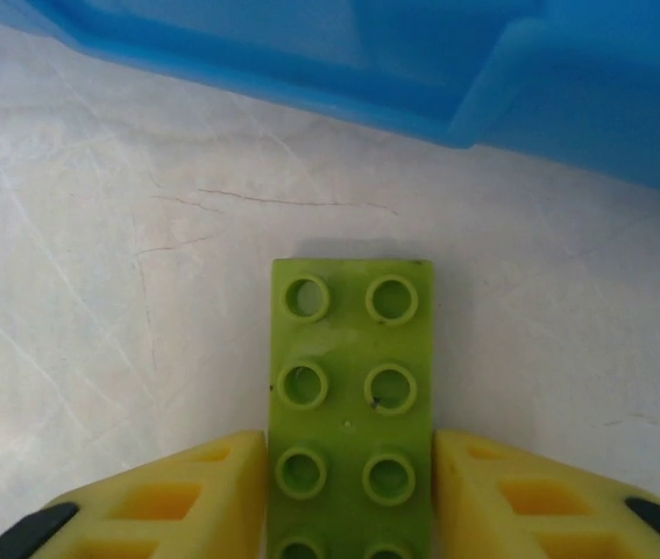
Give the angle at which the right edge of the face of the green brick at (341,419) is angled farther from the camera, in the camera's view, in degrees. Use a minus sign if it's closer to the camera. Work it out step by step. Normal (right, down, forward): x=-0.13, y=-0.05, z=-0.99
Result: -6
